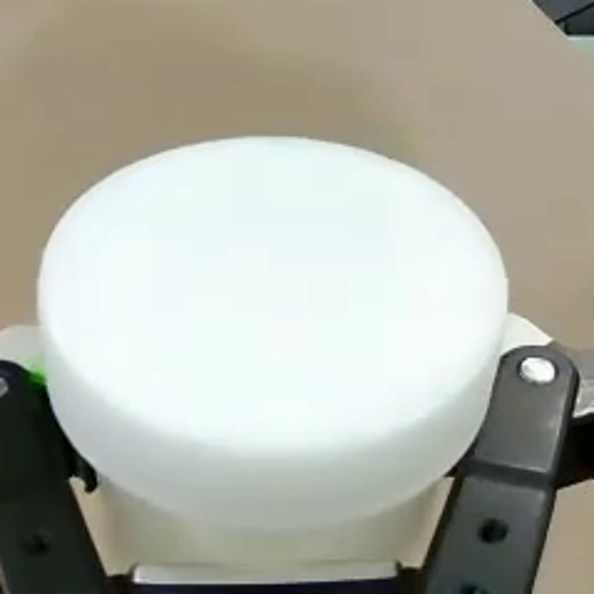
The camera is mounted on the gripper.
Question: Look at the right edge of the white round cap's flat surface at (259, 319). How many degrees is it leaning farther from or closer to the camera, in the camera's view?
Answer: closer to the camera by 2 degrees

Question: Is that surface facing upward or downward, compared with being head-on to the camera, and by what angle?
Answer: upward by 44 degrees

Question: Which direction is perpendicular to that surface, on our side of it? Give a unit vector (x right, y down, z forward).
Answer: [0.00, -0.71, -0.70]

